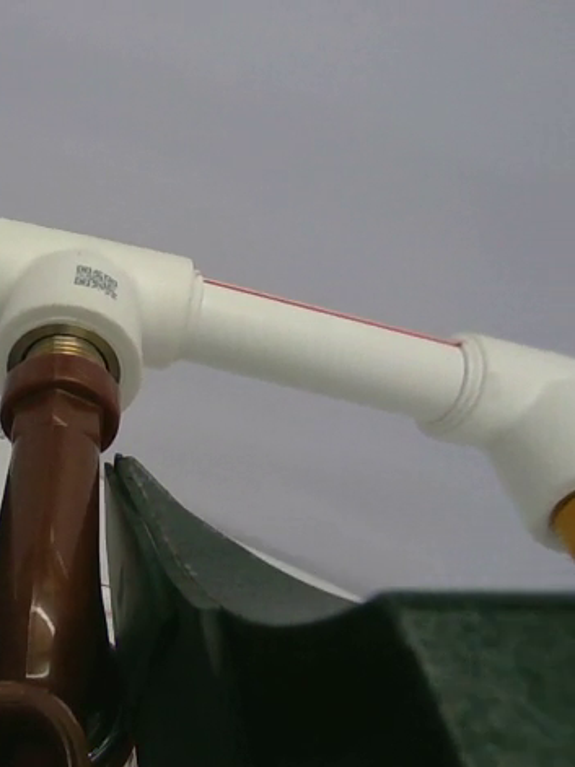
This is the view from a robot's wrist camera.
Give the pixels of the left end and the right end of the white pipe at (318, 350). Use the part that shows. (194, 314) and (459, 391)
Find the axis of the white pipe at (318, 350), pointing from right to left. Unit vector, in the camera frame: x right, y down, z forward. (-0.89, -0.28, -0.35)
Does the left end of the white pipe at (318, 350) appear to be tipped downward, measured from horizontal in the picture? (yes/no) no
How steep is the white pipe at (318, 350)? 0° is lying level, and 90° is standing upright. 3°
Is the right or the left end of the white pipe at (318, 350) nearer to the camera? the left end
